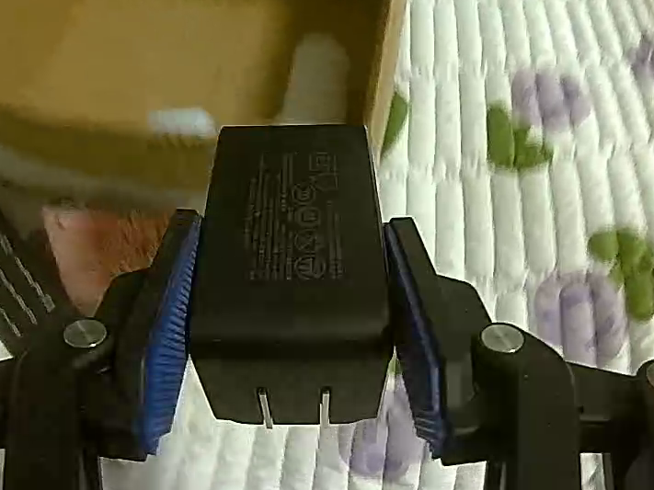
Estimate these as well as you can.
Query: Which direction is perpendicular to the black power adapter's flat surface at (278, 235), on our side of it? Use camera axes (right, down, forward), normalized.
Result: x=0.05, y=-0.58, z=-0.81
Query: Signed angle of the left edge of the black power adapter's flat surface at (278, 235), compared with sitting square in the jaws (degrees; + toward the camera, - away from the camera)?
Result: 0
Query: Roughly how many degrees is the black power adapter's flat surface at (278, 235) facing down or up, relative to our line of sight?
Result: up by 36 deg
